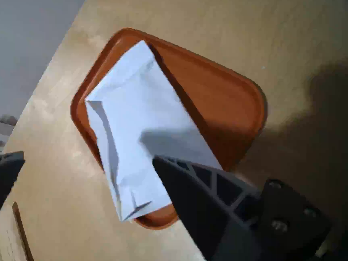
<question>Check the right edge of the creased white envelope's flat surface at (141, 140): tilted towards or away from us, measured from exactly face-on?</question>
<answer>Towards</answer>
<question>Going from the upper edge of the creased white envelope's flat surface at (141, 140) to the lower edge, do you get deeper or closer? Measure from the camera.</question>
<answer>Closer</answer>
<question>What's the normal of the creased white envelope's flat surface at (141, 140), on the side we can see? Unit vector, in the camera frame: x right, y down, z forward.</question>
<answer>x=-0.33, y=-0.19, z=-0.92</answer>
